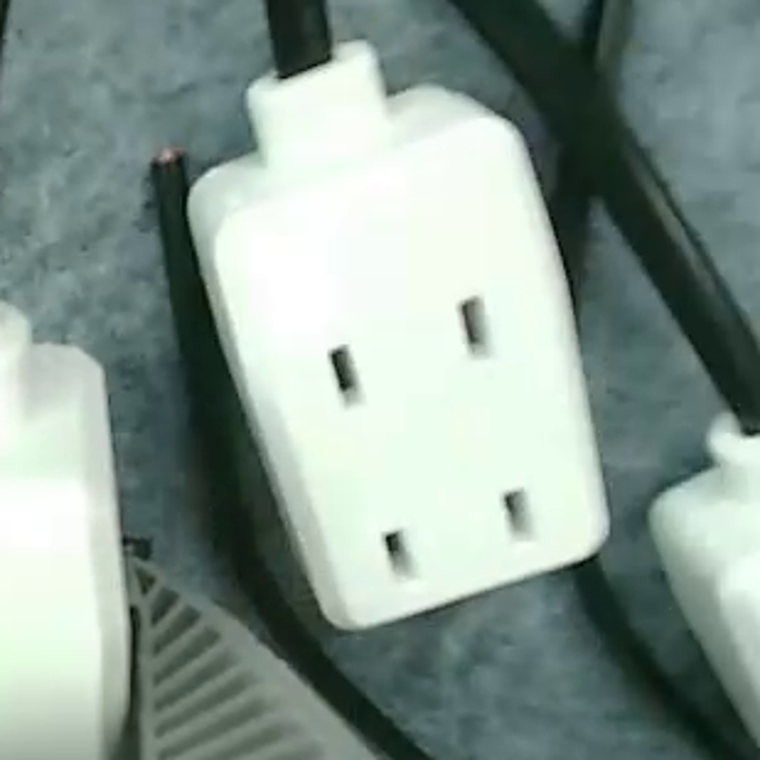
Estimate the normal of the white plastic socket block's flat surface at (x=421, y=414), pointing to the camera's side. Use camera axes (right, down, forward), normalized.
x=0.28, y=0.42, z=-0.86

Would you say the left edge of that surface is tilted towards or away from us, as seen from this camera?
Towards us.

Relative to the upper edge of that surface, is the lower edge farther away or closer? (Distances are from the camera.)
Farther away.

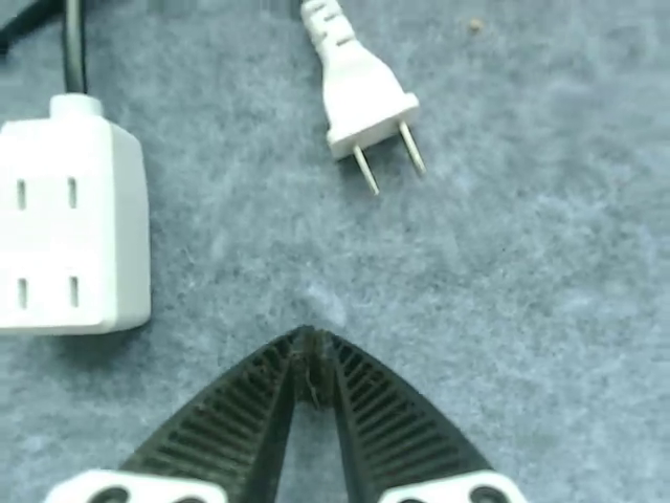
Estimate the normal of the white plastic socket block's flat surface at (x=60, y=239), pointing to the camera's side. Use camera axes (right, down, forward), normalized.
x=-0.06, y=-0.06, z=-1.00

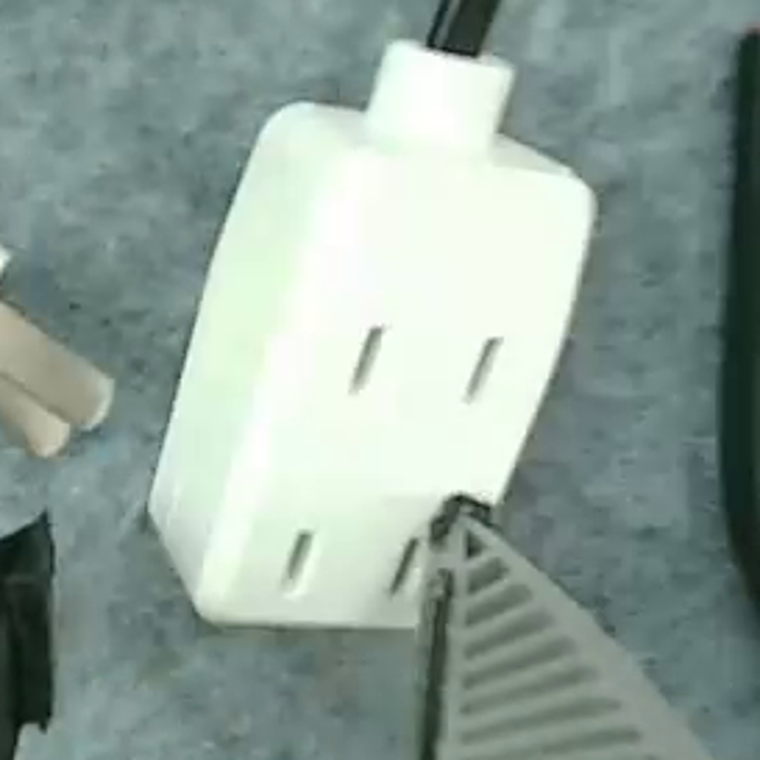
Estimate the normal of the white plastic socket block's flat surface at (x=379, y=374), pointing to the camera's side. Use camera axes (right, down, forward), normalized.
x=0.29, y=0.39, z=-0.87

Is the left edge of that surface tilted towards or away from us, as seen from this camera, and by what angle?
Towards us by 18°.

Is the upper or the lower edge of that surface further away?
The lower edge.

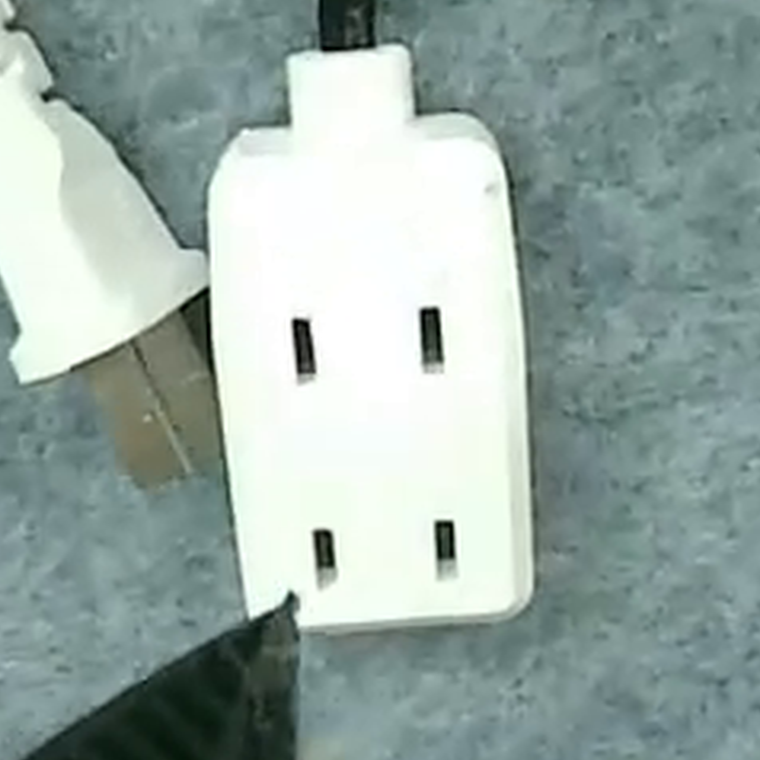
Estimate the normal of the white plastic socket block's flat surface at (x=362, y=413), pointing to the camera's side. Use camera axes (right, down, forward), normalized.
x=0.00, y=0.32, z=-0.95

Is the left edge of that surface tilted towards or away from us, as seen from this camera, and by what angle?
Away from us by 1°.

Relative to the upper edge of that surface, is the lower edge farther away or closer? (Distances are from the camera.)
Farther away.

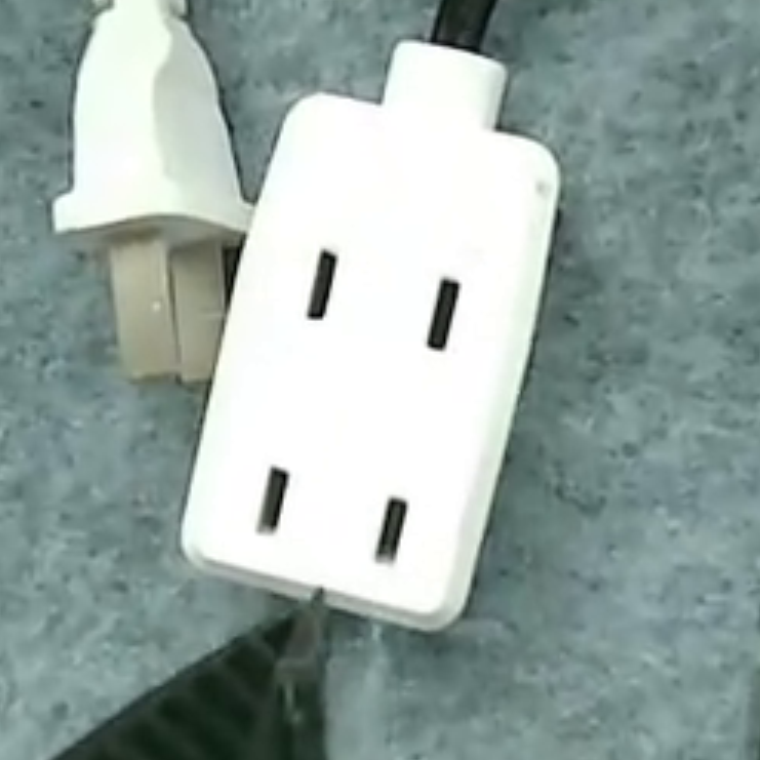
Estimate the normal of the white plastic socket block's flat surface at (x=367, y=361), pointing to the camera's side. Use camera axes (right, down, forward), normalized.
x=-0.12, y=0.05, z=-0.99

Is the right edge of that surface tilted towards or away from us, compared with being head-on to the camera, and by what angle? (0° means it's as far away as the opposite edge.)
Towards us by 7°.

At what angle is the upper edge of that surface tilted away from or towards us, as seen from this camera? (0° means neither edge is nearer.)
Towards us by 2°.

